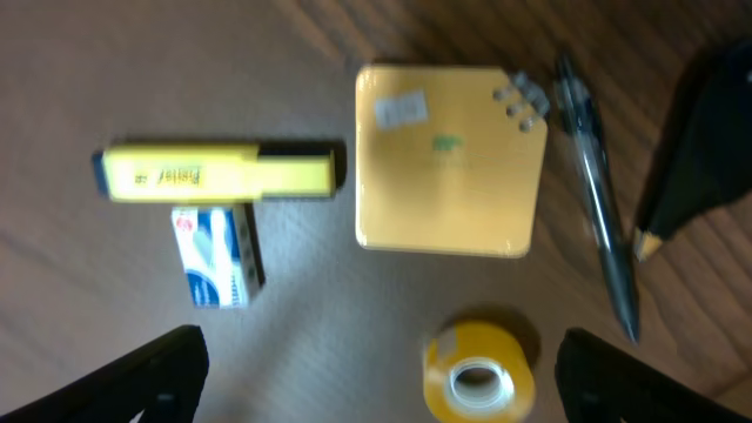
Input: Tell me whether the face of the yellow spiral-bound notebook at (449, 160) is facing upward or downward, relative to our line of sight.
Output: down
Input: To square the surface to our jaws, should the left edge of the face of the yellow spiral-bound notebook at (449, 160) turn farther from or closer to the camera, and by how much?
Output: turn it closer to the camera by 7 degrees
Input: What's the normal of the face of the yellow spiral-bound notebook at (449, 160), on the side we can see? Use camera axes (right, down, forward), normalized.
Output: (-0.12, 0.33, -0.94)
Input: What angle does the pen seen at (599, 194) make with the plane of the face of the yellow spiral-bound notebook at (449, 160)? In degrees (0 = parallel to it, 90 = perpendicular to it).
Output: 0 degrees
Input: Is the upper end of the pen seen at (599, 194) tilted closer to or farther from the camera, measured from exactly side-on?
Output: closer
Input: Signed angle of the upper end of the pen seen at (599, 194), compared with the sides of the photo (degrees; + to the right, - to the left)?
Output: -14
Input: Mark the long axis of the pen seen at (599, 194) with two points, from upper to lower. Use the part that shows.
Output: (565, 53) and (634, 342)
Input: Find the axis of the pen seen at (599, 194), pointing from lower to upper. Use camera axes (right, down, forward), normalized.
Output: (-0.37, -0.89, -0.26)
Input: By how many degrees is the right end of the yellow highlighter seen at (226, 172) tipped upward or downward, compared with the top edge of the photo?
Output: 0 degrees
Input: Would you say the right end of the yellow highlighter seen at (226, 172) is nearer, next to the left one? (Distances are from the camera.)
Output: yes
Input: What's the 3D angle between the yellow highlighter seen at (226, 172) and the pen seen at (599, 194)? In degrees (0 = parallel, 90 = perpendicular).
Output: 69 degrees
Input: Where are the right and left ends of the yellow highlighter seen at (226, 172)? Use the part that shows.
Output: (334, 172) and (94, 172)
